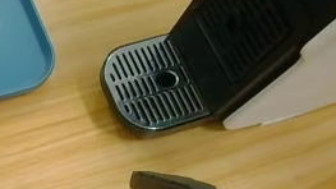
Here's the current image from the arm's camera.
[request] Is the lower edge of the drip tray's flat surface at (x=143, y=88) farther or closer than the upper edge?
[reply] closer
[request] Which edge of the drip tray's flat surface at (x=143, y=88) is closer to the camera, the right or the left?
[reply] left
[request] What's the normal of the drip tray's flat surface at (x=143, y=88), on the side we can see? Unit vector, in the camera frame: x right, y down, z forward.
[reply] [0.44, -0.50, -0.74]
